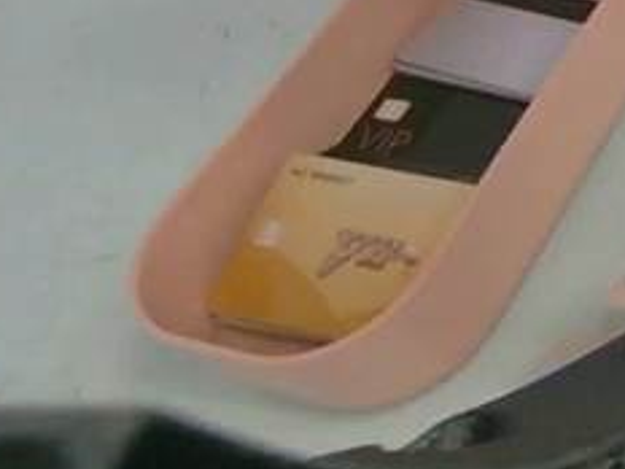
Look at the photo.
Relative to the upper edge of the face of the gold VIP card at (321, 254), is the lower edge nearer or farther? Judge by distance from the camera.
Nearer
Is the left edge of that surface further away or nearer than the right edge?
Further away
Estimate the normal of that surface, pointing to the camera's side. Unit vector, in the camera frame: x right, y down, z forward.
(-0.60, -0.38, -0.70)
